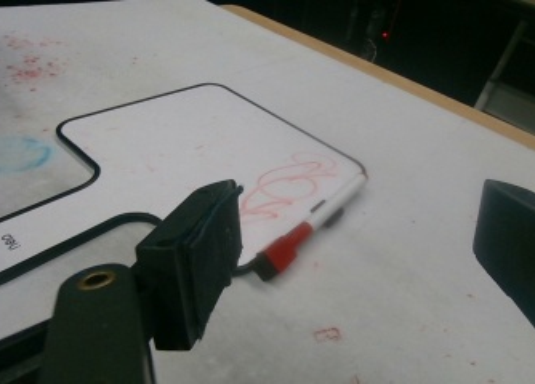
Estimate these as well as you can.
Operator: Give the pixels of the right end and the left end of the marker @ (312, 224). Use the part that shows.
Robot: (366, 175) and (255, 275)
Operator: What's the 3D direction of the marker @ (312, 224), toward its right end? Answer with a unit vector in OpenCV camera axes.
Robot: [0.63, -0.42, 0.65]
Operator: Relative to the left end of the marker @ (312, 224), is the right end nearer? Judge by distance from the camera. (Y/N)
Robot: N
